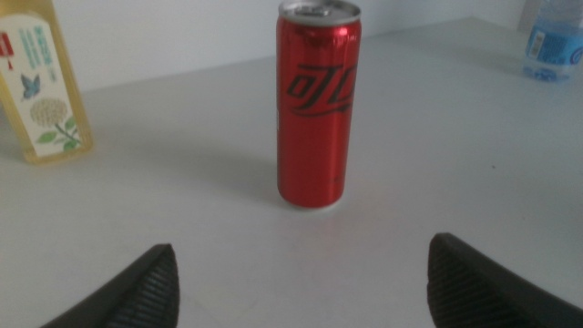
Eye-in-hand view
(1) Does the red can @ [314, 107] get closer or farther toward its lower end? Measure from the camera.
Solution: Farther.
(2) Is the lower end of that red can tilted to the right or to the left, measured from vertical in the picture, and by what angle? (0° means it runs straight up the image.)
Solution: 1° left.
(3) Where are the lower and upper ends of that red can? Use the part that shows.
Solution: [313, 207] and [315, 0]
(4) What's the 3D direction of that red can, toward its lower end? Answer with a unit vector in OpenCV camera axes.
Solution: (0.02, 0.79, 0.61)
